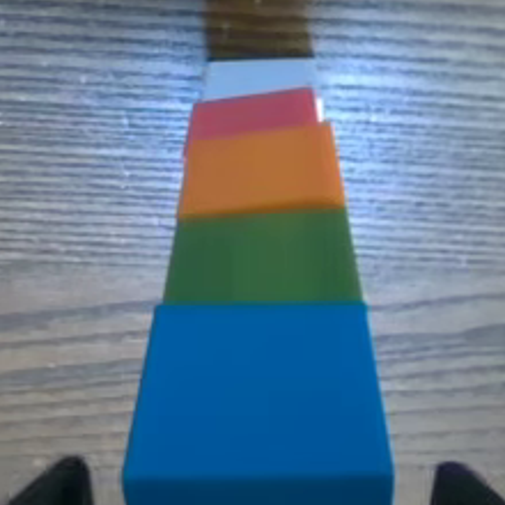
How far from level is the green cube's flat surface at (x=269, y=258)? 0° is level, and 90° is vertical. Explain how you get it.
Normal (right, down, forward): x=-0.02, y=-0.82, z=-0.57
Up: x=0.00, y=0.53, z=-0.85
Result: 88°.

